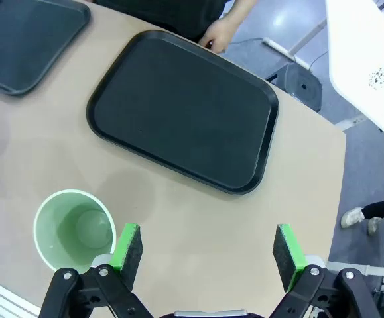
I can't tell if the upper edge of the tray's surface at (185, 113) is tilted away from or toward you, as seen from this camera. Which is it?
Away.
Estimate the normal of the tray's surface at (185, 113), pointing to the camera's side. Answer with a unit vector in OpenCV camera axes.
(0.25, -0.24, -0.94)
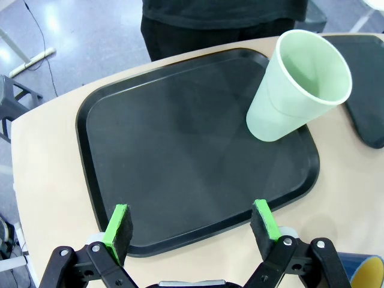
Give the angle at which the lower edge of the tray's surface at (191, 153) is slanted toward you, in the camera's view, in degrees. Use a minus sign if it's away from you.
12
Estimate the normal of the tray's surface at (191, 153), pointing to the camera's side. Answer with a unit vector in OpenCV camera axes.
(0.02, -0.26, -0.97)
